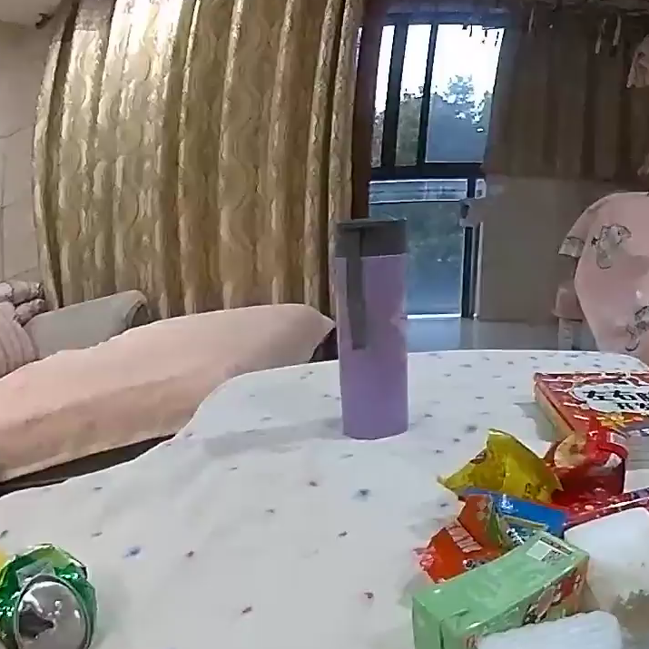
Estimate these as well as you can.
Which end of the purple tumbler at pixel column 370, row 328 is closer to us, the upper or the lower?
upper
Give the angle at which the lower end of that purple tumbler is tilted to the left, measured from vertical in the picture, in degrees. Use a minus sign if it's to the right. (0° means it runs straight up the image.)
-2
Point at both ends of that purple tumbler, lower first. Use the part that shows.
column 377, row 438 and column 369, row 218
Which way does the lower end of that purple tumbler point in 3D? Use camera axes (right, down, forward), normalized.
x=0.09, y=0.98, z=0.19
